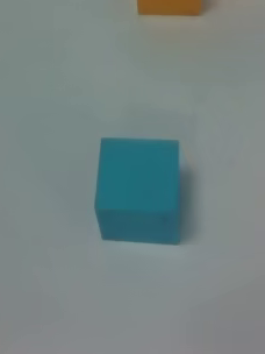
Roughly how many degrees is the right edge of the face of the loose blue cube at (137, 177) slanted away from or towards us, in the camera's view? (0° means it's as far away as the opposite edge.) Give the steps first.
Normal (right, down, forward): [-0.06, -0.49, -0.87]
Result: Towards by 4°

